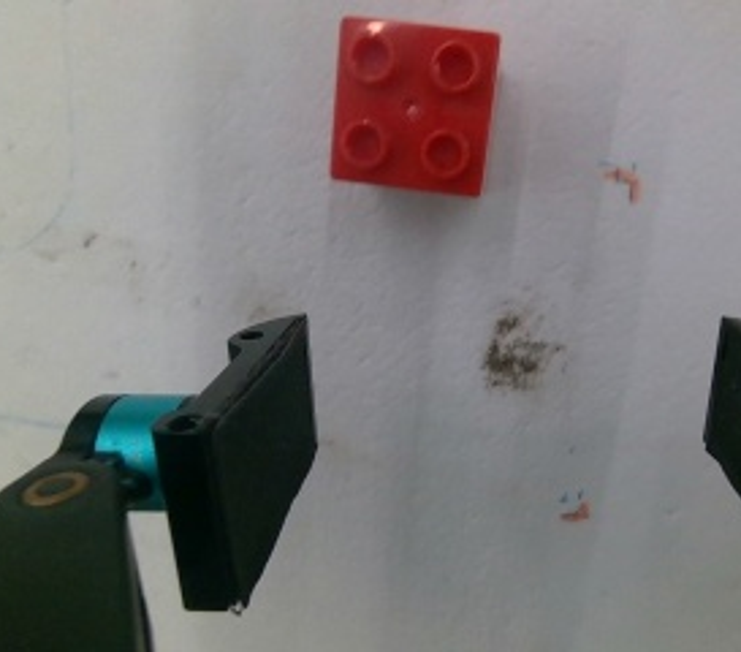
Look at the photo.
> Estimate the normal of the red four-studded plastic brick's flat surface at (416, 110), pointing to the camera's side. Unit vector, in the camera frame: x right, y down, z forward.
[-0.19, 0.26, -0.95]
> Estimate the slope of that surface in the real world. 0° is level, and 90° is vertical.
1°.
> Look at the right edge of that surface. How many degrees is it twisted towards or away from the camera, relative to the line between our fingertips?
3° towards.
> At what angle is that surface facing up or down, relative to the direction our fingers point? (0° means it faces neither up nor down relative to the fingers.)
3° up.
